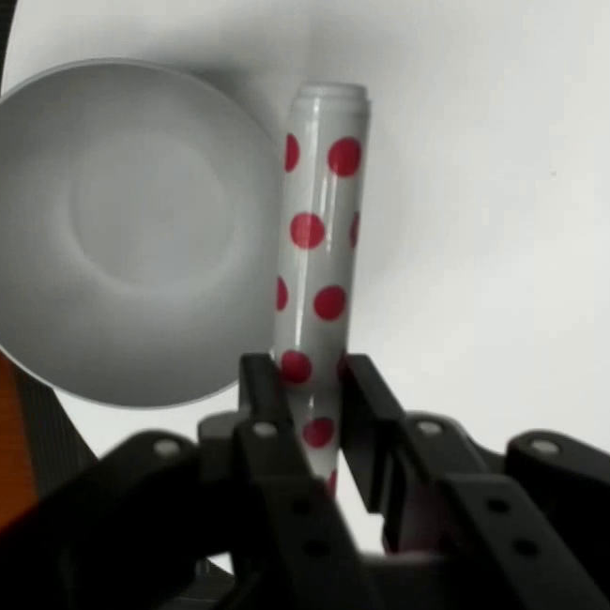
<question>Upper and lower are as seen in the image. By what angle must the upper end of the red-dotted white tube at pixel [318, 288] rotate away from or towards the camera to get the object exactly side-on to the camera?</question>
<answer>turn it away from the camera by 7 degrees</answer>
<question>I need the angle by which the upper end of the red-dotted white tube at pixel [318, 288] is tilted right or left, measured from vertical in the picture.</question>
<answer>right by 3 degrees</answer>
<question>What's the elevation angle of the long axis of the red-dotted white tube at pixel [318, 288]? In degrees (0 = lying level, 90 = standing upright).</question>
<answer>17 degrees</answer>
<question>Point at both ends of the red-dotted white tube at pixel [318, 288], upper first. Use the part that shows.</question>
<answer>[329, 82] and [308, 486]</answer>
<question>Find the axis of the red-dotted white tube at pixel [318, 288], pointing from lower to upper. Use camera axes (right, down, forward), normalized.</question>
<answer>x=0.05, y=-0.99, z=-0.13</answer>
